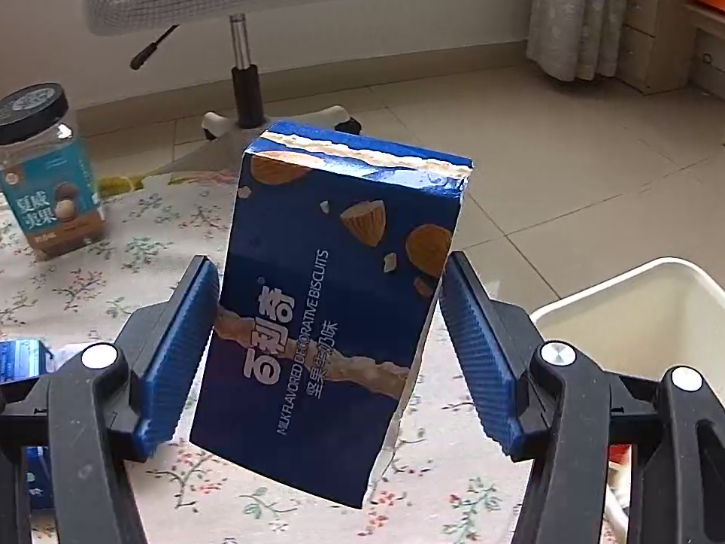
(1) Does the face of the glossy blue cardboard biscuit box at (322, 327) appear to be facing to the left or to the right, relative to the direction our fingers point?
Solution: To the left
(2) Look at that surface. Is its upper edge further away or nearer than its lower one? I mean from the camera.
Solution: Nearer
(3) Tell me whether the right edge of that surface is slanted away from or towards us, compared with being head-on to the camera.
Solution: Towards us
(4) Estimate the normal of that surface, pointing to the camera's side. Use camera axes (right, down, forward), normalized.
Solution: x=-0.16, y=0.19, z=-0.97
